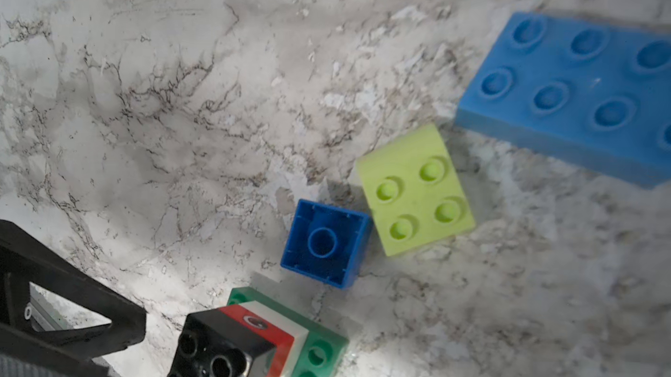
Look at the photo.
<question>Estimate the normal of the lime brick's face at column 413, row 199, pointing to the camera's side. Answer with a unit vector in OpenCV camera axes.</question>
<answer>(-0.24, -0.23, -0.94)</answer>
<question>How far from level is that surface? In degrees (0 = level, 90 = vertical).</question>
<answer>2°</answer>
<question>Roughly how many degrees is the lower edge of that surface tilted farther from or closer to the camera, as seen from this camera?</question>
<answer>12° closer to the camera</answer>
